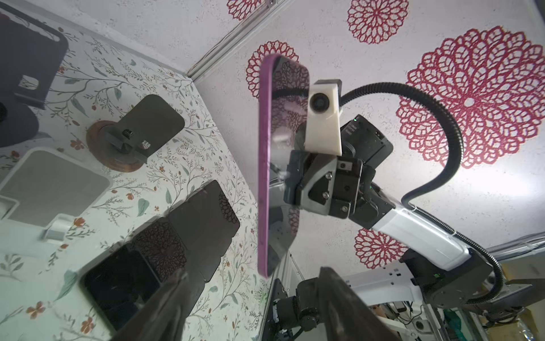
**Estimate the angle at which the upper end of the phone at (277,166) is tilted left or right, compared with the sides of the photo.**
right by 2°

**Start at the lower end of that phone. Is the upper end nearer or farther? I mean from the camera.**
nearer

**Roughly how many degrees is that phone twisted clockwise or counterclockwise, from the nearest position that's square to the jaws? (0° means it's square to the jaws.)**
0°

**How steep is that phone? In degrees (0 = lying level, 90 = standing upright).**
32°

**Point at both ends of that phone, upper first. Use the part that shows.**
(279,54) and (273,277)

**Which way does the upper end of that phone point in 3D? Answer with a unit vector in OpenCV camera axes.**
[0.02, -0.95, -0.30]

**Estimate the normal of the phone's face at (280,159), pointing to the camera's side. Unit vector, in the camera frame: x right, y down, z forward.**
[0.86, 0.18, -0.49]

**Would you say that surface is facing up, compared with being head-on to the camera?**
no

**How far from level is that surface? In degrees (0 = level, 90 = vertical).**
39°

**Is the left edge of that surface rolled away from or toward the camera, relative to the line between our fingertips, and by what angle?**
toward the camera by 54°

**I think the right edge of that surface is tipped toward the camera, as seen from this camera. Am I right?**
no

